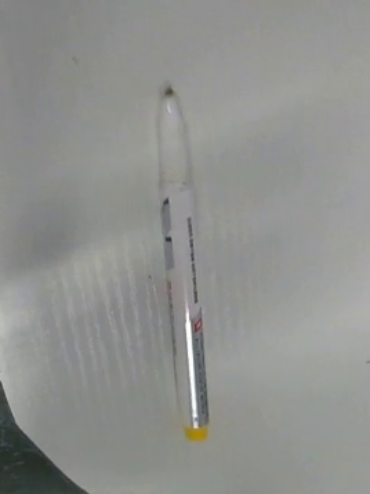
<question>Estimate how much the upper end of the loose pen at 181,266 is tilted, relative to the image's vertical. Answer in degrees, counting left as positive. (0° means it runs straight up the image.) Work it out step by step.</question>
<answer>Ends: upper 168,85; lower 193,440
Result: 4</answer>
